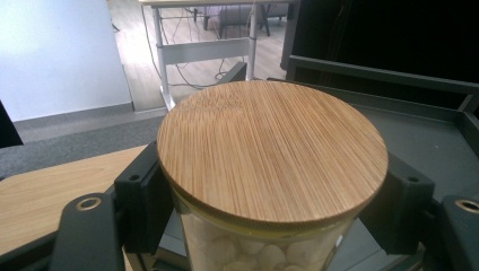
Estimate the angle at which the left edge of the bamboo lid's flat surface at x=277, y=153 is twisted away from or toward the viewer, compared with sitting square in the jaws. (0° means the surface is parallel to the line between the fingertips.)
2° toward
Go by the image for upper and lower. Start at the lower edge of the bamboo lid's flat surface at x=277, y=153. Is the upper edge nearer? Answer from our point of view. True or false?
false
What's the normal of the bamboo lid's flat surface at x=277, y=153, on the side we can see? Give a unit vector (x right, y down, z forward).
x=0.04, y=-0.76, z=-0.65
